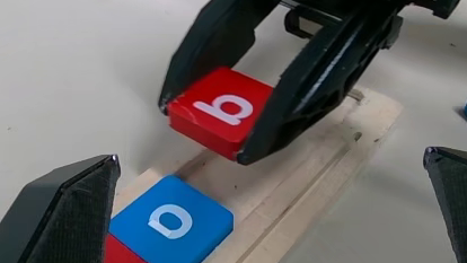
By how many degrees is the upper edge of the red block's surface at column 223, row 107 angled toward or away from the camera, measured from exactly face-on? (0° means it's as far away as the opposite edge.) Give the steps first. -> Normal (right, down, forward): x=-0.02, y=-0.71, z=-0.70
Result: 48 deg away
